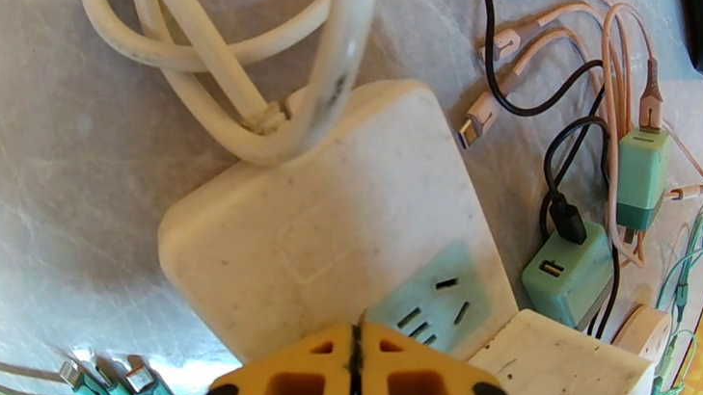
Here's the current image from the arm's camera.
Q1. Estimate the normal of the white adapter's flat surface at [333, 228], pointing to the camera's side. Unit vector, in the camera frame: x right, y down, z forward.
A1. [0.42, 0.19, -0.89]

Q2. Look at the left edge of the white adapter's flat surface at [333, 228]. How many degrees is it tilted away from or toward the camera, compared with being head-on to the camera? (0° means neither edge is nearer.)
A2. 23° toward

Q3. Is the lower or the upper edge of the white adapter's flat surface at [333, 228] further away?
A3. lower

